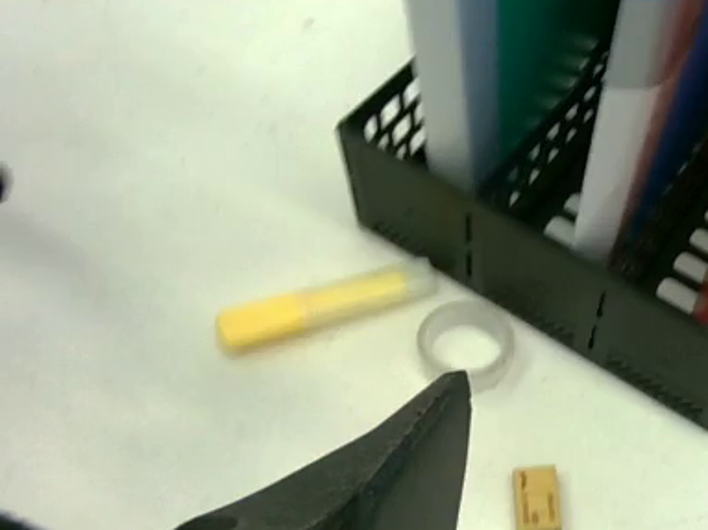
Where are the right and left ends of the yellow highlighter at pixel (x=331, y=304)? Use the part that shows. (x=434, y=274) and (x=217, y=336)
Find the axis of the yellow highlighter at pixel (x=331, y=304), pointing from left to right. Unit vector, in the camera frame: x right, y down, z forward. [0.96, -0.27, 0.13]
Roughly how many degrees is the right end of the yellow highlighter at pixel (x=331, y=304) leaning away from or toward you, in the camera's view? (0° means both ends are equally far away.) away from me by 5 deg
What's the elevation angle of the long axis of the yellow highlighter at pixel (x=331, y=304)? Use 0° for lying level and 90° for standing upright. 5 deg
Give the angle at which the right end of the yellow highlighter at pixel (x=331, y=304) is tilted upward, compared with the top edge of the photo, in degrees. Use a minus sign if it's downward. 16
